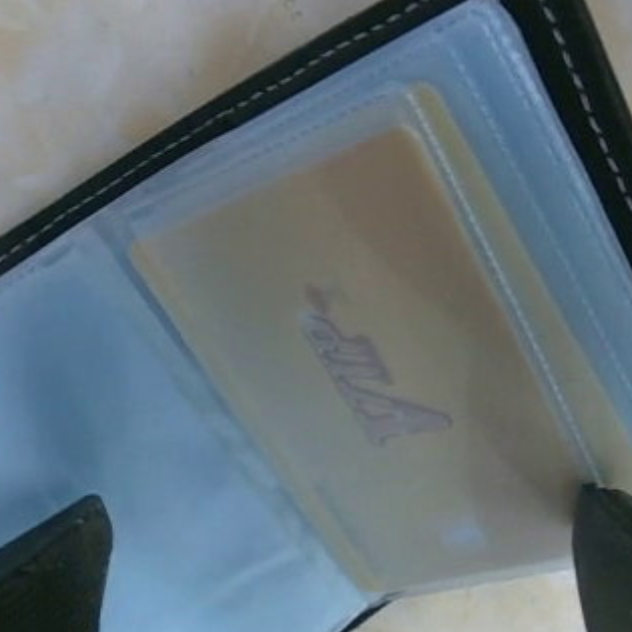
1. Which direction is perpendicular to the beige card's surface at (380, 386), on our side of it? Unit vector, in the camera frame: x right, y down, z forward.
(-0.32, 0.50, -0.80)
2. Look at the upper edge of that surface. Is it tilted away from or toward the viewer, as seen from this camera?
Toward the viewer.
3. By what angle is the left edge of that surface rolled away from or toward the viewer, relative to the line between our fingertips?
16 degrees away from the viewer.
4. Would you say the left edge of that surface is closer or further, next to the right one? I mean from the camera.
Further.
